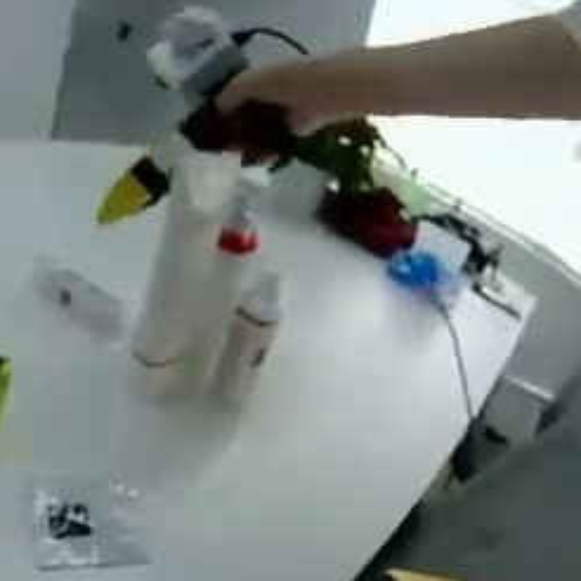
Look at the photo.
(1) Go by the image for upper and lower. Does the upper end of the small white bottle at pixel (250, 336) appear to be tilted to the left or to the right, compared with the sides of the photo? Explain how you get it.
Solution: Ends: upper (274, 270); lower (224, 402)
Result: Right
